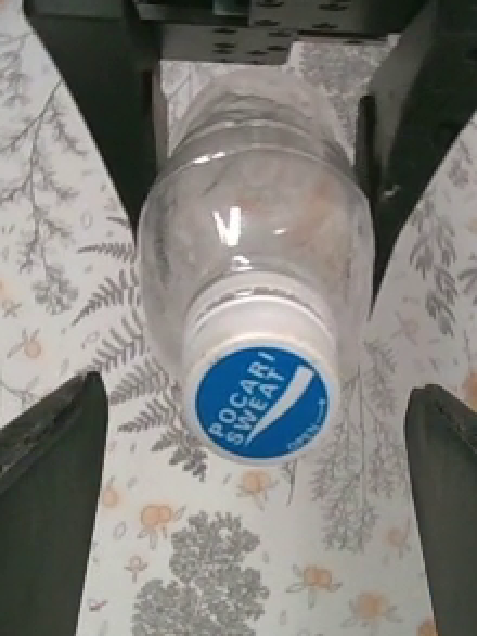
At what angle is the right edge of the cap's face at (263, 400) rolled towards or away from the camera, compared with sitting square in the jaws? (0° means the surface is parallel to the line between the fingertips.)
5 degrees away
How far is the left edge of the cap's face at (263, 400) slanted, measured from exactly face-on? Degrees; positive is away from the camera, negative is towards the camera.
-5
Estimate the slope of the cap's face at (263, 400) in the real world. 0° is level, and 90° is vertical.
50 degrees
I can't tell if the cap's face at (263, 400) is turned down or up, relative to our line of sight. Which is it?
down
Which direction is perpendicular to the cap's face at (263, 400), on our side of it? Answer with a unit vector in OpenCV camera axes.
[0.05, 0.50, -0.87]
